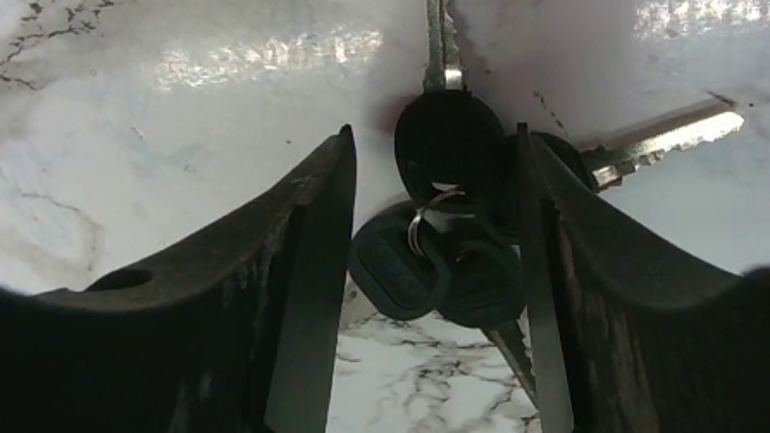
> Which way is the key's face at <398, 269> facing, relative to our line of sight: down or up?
down
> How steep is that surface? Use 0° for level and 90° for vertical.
11°
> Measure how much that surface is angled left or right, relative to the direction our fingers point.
left by 17°
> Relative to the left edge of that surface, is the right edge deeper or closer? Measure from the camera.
closer
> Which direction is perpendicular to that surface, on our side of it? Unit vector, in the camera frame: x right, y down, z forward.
[-0.34, 0.43, -0.84]
